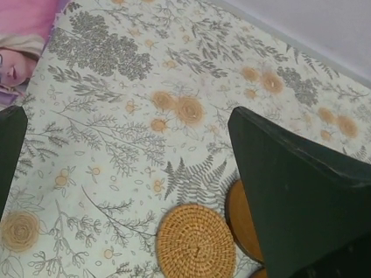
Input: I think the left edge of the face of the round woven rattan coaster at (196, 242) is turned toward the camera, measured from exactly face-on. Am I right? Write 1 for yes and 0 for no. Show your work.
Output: Normal (right, down, forward): [0.44, -0.33, -0.84]
Result: 1
